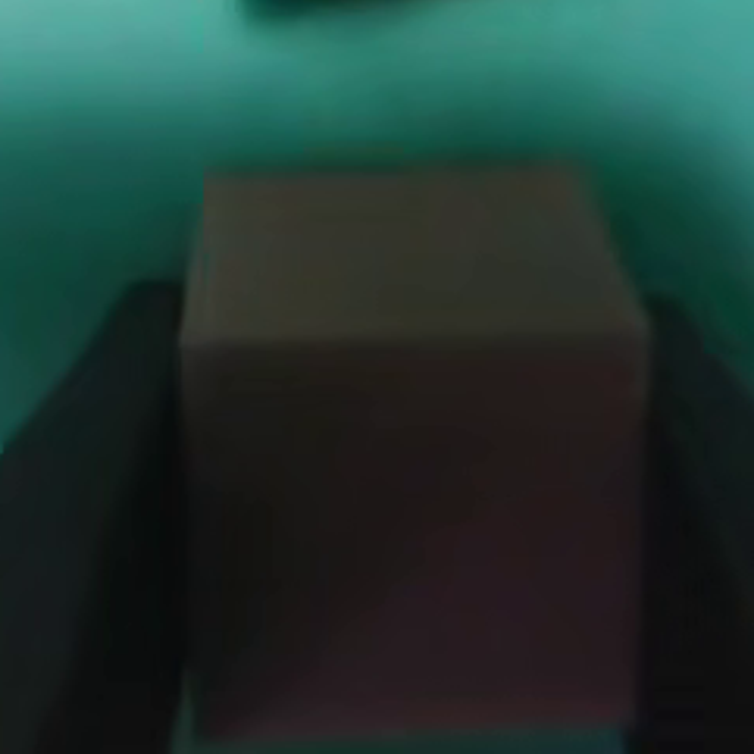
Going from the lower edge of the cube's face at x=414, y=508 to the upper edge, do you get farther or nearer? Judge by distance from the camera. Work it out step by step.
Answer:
Normal (right, down, forward): (0.04, 0.43, -0.90)
Result: Nearer.
